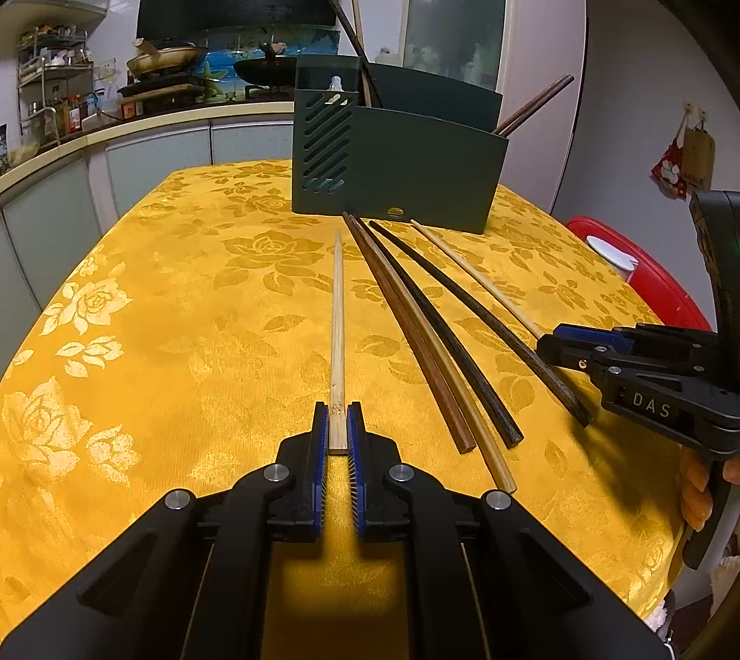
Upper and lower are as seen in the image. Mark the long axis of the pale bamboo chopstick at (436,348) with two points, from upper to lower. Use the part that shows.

(348,210) and (509,494)

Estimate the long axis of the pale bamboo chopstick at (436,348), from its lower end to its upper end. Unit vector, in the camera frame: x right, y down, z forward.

(-0.29, -0.68, 0.67)

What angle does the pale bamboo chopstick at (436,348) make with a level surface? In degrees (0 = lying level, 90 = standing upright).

1 degree

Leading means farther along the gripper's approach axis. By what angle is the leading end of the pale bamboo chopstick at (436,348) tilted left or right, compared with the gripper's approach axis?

Left by 14 degrees

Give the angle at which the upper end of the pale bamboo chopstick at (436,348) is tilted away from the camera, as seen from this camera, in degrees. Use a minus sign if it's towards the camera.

46

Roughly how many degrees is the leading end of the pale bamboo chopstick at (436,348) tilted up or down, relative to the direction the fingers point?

Up by 30 degrees

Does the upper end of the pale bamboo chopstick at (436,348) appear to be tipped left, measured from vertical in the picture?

Yes

